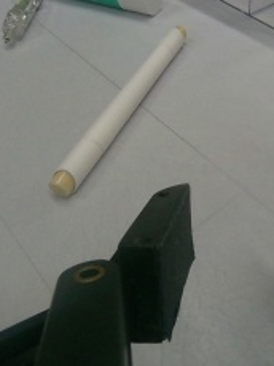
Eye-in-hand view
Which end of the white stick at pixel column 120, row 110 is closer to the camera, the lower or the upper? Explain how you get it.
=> Ends: upper column 183, row 28; lower column 56, row 193
Axis, lower to upper (right, down, forward): [0.43, -0.75, 0.50]
Result: lower
